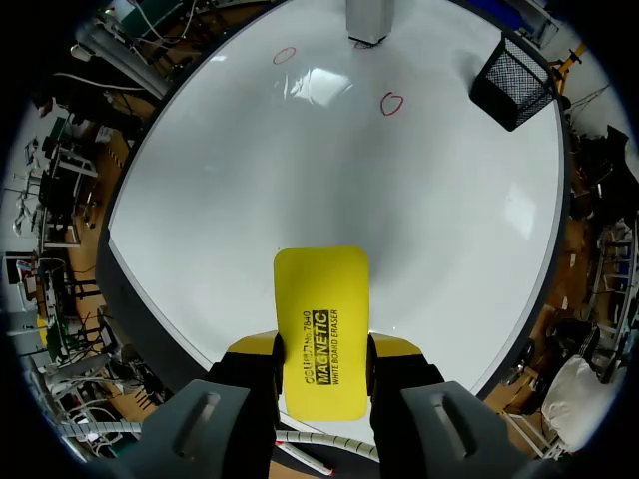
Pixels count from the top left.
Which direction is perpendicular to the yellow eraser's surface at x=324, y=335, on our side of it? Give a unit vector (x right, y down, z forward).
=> (-0.09, -0.10, -0.99)
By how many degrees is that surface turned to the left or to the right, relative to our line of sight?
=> 4° left.
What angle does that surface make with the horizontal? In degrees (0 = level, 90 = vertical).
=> 4°.
